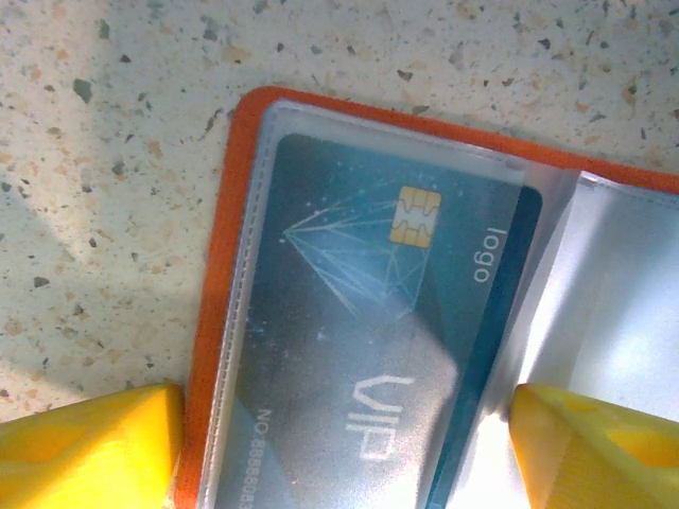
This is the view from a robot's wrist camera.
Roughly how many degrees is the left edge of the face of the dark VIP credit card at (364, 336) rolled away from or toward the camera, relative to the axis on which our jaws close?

5 deg toward

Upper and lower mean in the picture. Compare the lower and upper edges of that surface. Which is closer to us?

Upper

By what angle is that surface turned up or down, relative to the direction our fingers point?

17 deg up

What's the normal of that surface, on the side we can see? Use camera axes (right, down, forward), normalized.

(0.06, 0.18, -0.98)

